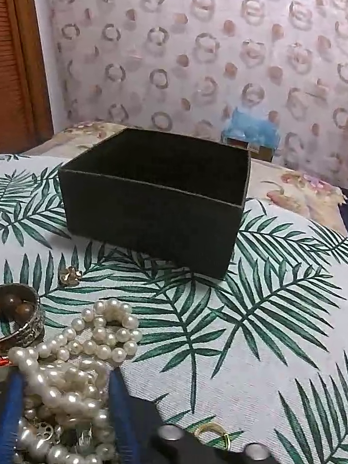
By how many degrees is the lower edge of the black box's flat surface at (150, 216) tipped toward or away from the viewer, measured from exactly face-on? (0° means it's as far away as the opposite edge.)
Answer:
31° away from the viewer
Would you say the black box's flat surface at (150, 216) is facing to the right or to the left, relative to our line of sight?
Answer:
To the left
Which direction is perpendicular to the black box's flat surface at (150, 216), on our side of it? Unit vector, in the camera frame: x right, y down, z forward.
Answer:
(-0.29, 0.52, -0.80)
